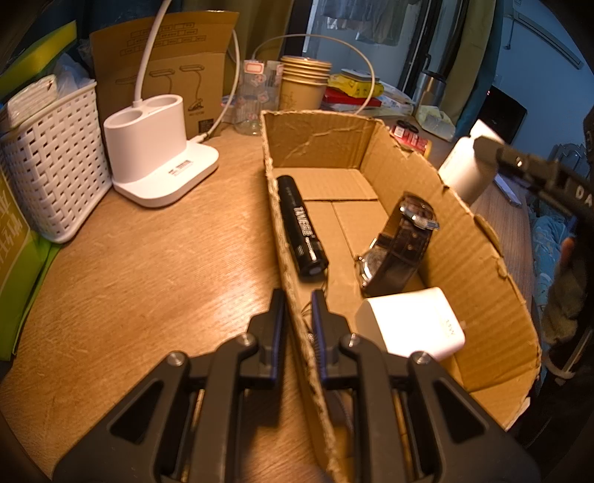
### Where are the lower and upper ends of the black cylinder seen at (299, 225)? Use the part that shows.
(315, 275) and (282, 175)

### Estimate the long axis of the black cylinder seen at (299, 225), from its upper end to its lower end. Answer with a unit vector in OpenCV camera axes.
(0.25, 0.81, -0.53)

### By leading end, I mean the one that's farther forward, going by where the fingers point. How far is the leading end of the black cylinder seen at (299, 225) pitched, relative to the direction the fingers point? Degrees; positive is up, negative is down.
41

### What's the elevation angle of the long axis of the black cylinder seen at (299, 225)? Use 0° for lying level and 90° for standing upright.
5°

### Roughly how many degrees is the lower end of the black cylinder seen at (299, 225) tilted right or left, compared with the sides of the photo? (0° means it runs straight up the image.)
18° right

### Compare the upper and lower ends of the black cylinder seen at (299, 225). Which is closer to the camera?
Lower

